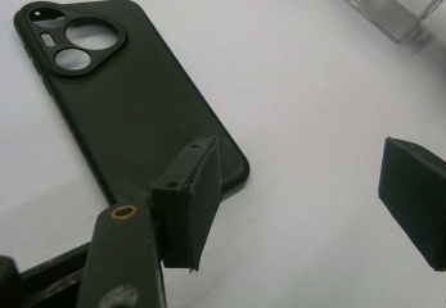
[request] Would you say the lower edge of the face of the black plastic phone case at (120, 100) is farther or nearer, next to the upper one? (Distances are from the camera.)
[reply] nearer
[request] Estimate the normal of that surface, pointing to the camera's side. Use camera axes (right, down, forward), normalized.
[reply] (0.18, -0.45, -0.87)
